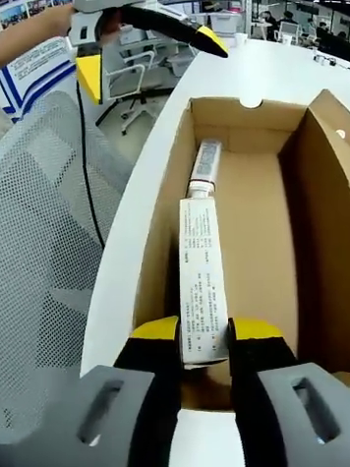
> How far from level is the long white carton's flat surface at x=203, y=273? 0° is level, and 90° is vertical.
6°
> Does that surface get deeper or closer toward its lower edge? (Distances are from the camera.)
closer
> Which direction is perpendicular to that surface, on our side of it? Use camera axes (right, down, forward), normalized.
x=-0.11, y=-0.56, z=-0.82
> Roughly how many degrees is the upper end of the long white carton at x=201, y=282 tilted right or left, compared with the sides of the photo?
3° left
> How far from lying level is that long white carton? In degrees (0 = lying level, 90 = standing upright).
5°
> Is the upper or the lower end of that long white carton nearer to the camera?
the lower end
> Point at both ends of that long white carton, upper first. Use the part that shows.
x=197, y=198 and x=205, y=364
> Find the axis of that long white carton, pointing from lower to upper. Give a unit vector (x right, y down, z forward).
x=0.03, y=-0.83, z=0.56
